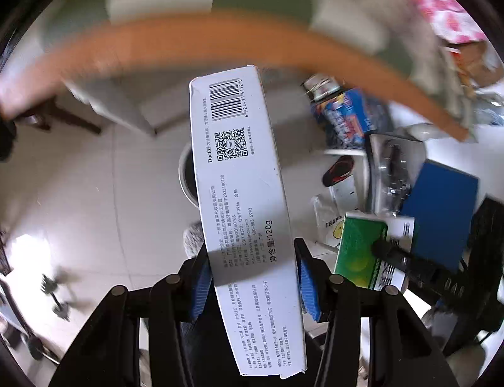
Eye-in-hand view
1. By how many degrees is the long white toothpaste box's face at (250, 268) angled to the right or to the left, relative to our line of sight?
to the left by 9°
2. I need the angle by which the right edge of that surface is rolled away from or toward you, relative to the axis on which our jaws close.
toward me by 8°
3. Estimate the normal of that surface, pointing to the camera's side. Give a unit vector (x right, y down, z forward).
(-0.15, -0.03, -0.99)
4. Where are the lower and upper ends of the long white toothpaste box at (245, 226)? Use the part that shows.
(275, 379) and (221, 69)
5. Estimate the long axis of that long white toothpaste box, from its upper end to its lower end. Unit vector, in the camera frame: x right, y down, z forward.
(0.17, 0.98, -0.08)
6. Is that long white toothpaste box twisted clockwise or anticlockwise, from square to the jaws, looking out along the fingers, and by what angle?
anticlockwise by 11°
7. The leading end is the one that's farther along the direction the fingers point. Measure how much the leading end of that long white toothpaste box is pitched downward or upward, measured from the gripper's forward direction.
upward by 70°
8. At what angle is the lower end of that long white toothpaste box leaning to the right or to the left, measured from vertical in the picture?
to the right by 10°
